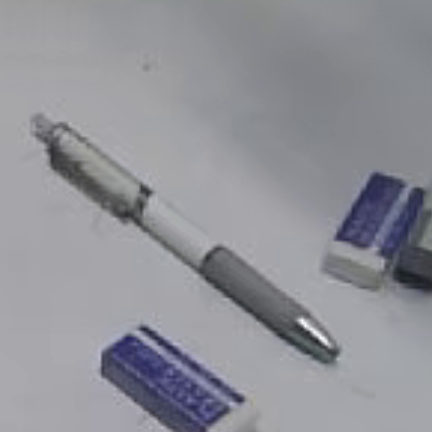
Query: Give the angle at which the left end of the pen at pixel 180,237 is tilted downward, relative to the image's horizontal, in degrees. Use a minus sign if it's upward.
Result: -37
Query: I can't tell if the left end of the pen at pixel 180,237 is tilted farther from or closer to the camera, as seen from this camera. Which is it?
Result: farther
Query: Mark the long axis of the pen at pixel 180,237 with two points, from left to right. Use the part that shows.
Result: 30,122 and 337,356
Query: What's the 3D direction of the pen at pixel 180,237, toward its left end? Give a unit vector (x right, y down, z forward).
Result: (-0.71, -0.55, 0.43)
